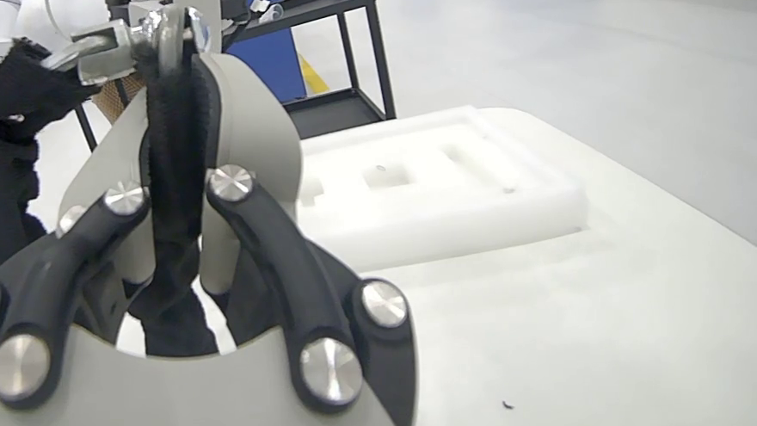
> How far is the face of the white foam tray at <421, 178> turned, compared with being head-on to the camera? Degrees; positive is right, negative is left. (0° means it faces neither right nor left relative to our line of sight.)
-7
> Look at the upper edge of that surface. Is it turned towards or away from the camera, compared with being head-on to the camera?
away
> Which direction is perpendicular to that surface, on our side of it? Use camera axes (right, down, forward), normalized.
(-0.10, -0.80, -0.59)
